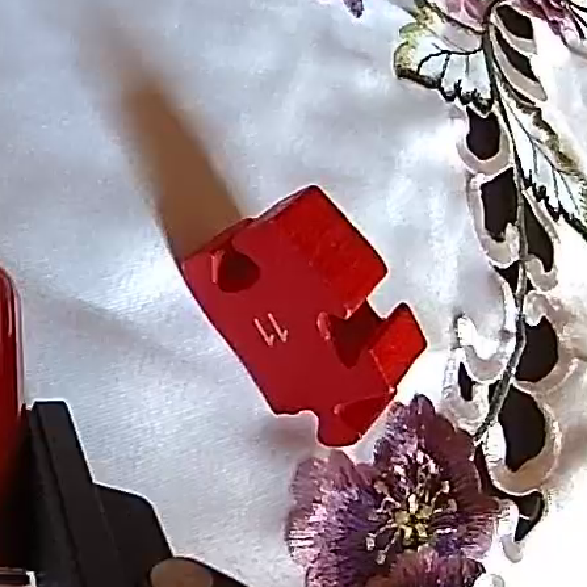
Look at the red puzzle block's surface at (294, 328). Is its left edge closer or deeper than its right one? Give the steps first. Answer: Normal (right, down, forward): (-0.50, 0.45, -0.75)
Result: deeper
